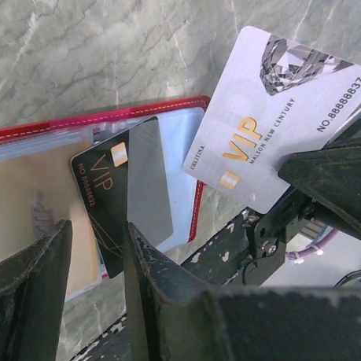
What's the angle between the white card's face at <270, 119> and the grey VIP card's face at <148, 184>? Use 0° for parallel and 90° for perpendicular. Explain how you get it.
Normal (right, down, forward): [-0.44, 0.53, -0.72]
Other normal: [0.73, 0.32, -0.60]
Result: 74°
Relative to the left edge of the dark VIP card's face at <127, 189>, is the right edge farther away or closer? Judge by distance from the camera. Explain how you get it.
Normal (right, down, forward): [0.71, 0.33, -0.61]
Result: Farther away
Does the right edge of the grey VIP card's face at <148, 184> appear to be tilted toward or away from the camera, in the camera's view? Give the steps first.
Normal (right, down, forward): [0.73, 0.32, -0.60]
Result: Away
